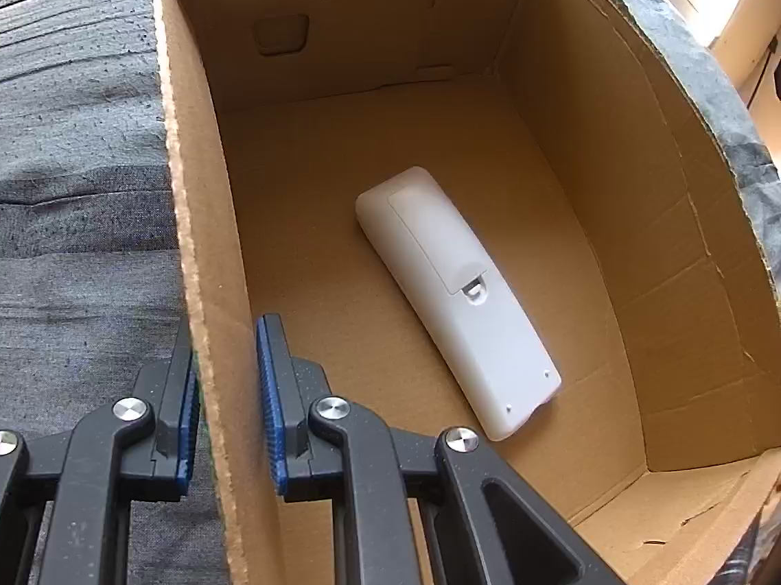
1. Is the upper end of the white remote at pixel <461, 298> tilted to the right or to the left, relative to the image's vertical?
Left
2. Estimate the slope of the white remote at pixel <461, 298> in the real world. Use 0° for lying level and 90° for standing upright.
3 degrees
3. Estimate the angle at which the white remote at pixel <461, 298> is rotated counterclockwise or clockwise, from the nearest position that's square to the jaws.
CCW by 34 degrees
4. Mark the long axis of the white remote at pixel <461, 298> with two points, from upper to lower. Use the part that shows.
<381, 179> and <528, 422>
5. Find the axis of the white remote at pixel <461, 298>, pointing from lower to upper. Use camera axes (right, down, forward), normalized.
x=-0.54, y=-0.84, z=0.07
